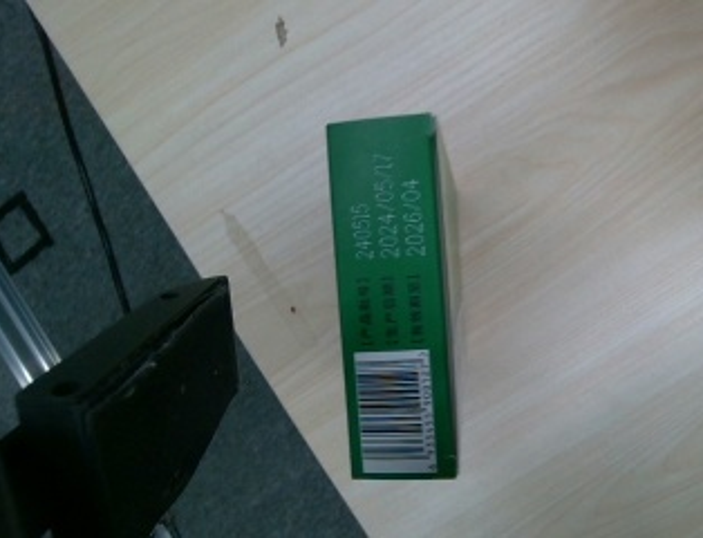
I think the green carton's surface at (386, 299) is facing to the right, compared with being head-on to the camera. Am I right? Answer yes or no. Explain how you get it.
Normal (right, down, forward): [-0.25, 0.04, -0.97]
Result: no
